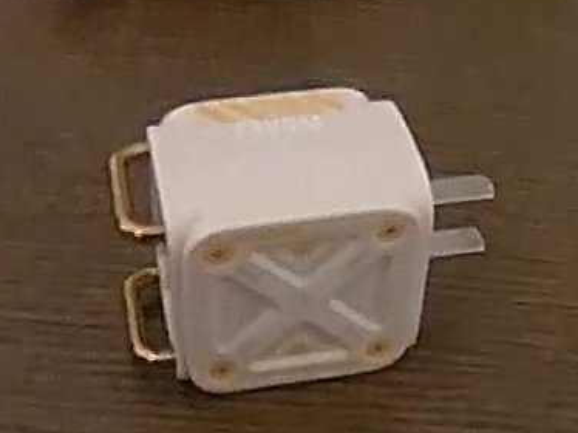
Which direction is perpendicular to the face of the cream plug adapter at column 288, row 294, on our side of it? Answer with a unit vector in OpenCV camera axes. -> [0.20, 0.66, -0.73]
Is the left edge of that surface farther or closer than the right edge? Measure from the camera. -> Closer.
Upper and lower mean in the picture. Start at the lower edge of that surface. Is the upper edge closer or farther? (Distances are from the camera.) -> Closer.
